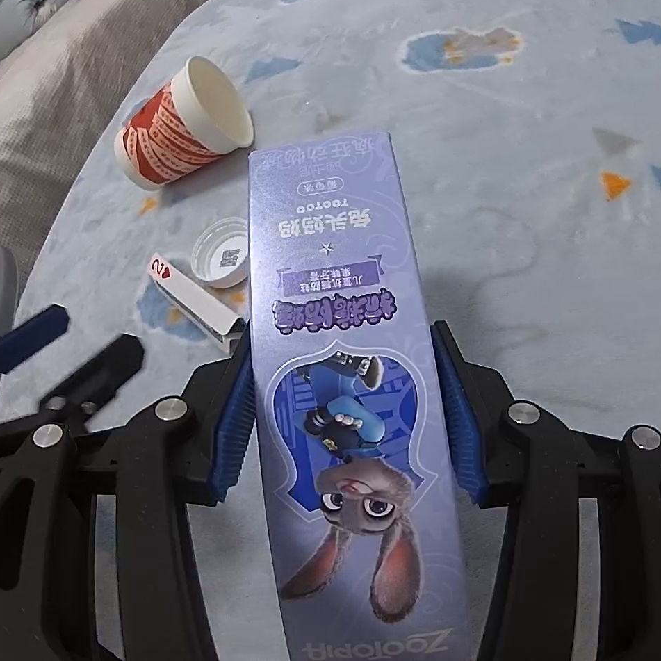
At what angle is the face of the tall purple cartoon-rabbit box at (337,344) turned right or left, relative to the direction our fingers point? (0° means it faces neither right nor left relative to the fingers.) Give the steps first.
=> Normal (right, down, forward): (-0.14, -0.23, -0.96)
Fingers: (0.04, -0.49, 0.87)
Result: 8° left
